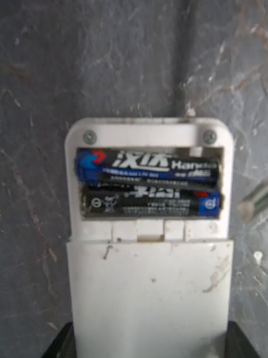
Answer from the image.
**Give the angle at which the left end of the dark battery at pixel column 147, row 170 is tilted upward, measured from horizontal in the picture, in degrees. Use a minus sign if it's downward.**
6

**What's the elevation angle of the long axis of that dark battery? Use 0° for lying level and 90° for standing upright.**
7°

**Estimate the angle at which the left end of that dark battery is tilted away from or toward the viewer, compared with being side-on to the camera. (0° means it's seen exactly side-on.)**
0°

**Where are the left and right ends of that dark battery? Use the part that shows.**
column 76, row 162 and column 219, row 177

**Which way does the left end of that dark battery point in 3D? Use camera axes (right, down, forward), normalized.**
(-0.99, -0.09, 0.05)

